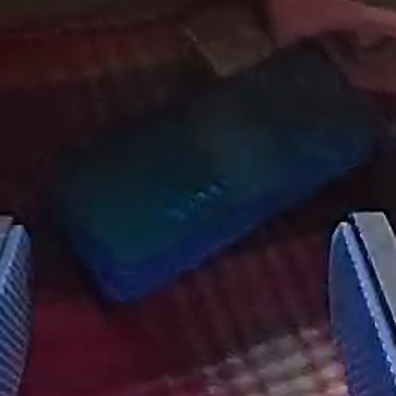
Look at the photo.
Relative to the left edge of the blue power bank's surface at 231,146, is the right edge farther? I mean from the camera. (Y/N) Y
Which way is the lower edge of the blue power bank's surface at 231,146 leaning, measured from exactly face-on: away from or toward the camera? Toward
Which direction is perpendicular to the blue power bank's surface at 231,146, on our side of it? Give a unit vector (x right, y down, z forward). (0.23, -0.40, -0.89)
